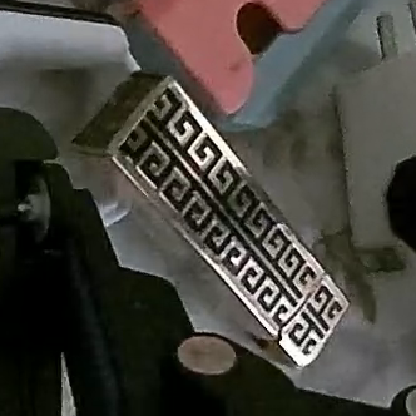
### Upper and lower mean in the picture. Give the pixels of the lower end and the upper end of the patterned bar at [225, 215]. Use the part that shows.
[330, 344] and [117, 88]

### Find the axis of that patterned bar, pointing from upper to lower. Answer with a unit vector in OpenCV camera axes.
[0.54, 0.63, 0.56]

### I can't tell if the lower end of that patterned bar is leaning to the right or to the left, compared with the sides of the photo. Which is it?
right

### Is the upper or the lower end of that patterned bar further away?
lower

